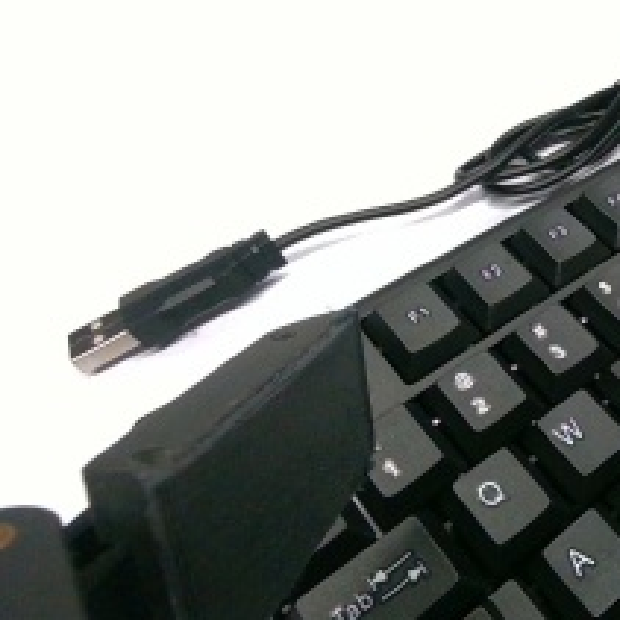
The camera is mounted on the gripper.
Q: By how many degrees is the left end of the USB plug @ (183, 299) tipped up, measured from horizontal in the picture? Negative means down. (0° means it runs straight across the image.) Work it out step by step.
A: Ends: left (72, 360); right (277, 246)
Result: -29
